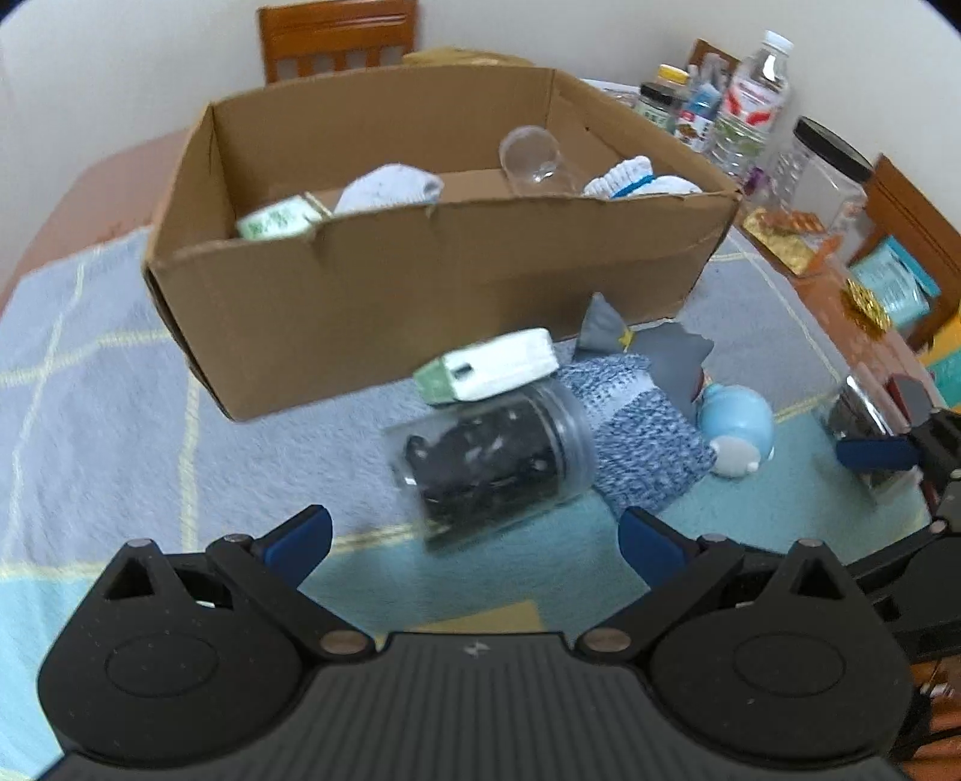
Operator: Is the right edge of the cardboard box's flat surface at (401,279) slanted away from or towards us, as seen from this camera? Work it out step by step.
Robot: Normal (right, down, forward): [0.34, 0.81, -0.48]
Result: away from us
